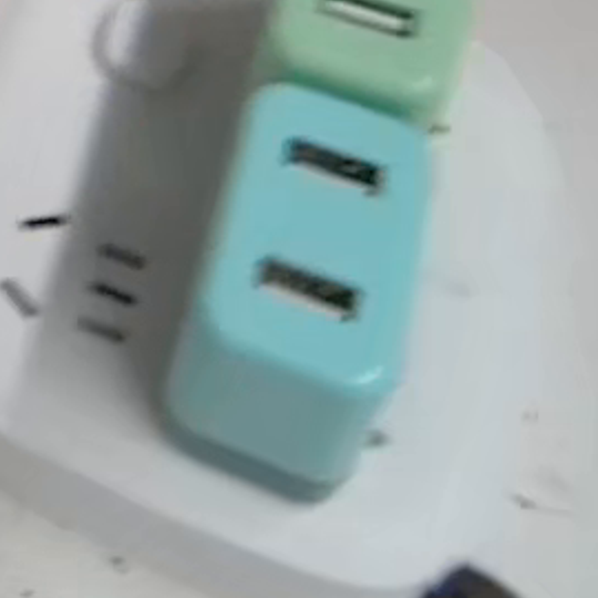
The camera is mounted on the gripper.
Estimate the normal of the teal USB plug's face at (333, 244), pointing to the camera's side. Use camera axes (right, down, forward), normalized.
[0.18, -0.35, -0.92]
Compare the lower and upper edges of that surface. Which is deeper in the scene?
upper
